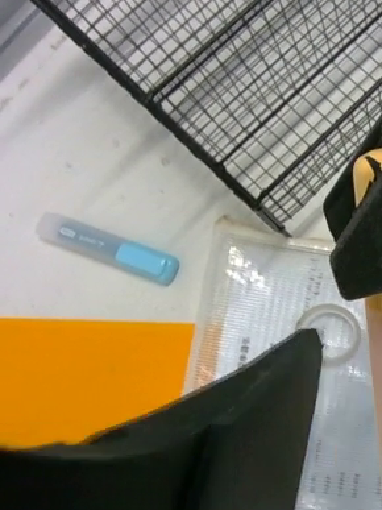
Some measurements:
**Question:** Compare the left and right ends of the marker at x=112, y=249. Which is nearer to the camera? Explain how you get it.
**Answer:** Ends: left x=38, y=224; right x=177, y=272
Axis, right to left (right, down, forward): [-0.84, -0.31, 0.45]
Result: right

